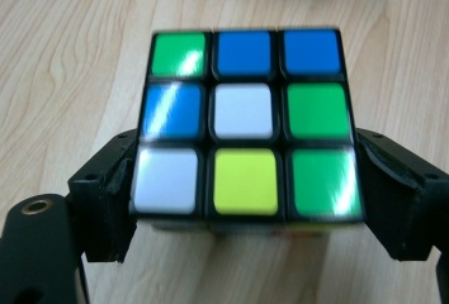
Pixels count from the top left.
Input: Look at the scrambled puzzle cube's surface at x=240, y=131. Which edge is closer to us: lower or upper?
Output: the lower edge
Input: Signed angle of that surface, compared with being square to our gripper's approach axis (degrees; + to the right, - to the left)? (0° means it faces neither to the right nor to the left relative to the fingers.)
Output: -4
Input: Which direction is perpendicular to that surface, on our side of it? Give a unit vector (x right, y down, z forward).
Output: (-0.07, -0.27, -0.96)
